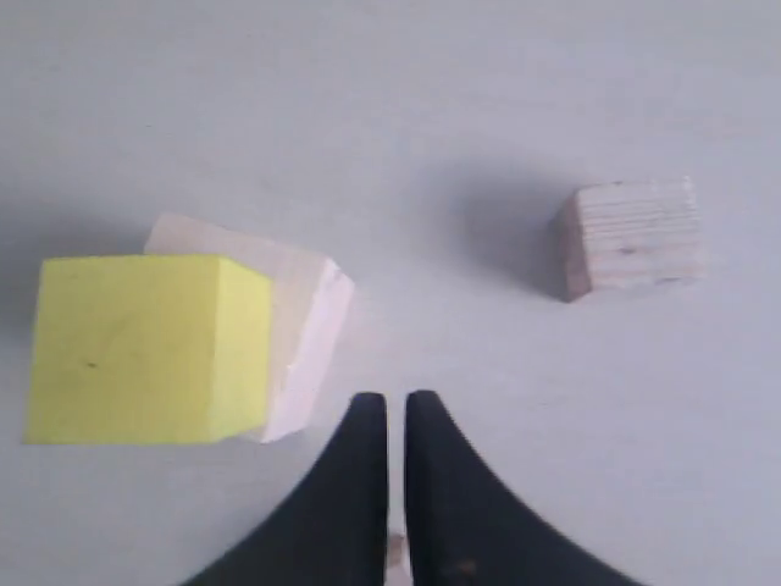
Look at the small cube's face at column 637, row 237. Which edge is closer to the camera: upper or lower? The lower edge
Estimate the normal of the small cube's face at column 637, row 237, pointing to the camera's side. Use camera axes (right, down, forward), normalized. [-0.09, -0.12, -0.99]
